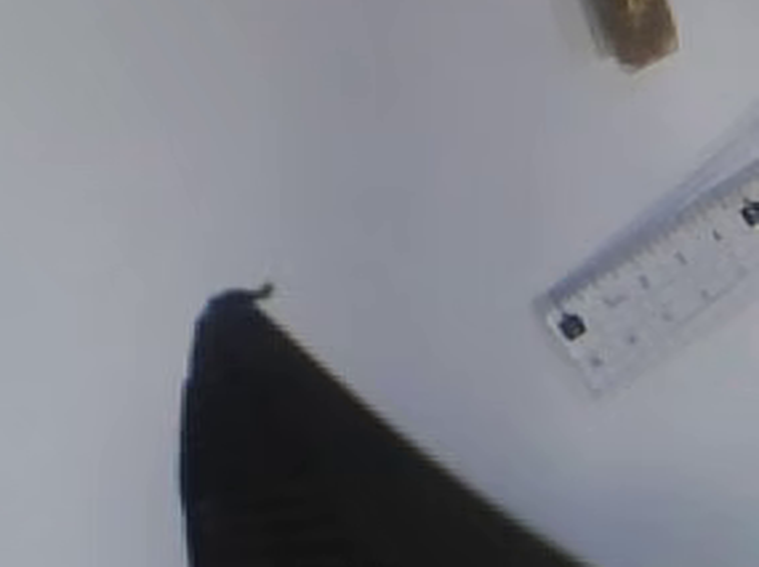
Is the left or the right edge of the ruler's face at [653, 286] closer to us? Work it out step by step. Normal (right, down, forward): x=0.45, y=0.23, z=-0.86
Result: Left.
